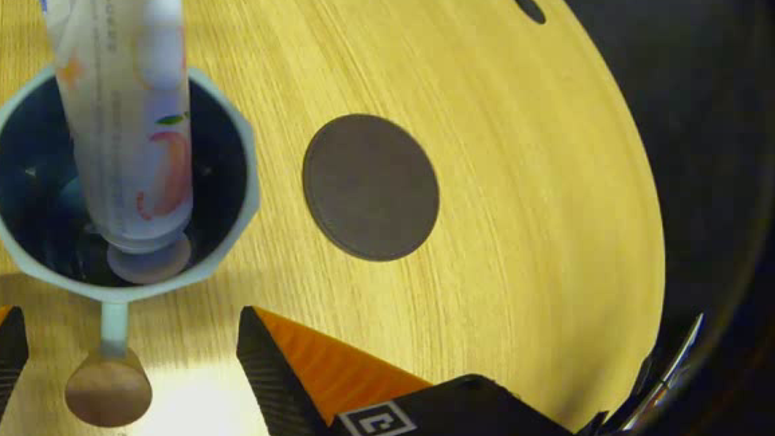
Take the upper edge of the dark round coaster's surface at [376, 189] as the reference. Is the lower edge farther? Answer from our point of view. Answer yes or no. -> no
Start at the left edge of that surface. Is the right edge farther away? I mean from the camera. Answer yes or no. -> yes
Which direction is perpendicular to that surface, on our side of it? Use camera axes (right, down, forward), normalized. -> [0.55, -0.18, -0.82]
